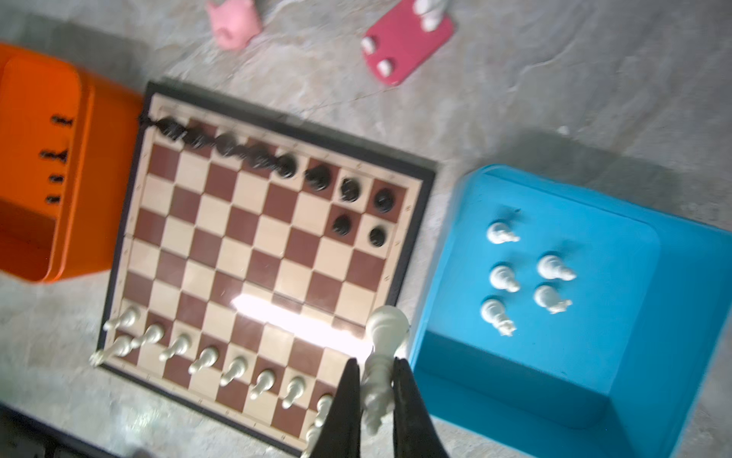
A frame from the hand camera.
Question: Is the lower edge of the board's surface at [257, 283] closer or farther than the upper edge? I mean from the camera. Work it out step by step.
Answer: Normal (right, down, forward): [-0.15, 0.08, -0.99]
Result: Farther

